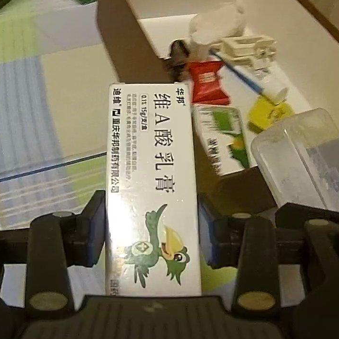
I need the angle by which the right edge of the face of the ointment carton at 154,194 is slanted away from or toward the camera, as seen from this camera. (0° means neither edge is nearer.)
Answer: 3 degrees away
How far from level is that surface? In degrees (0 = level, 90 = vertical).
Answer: 14 degrees
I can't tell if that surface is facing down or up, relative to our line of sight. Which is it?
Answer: up
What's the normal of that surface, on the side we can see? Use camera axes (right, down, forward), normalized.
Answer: x=0.09, y=-0.31, z=-0.95
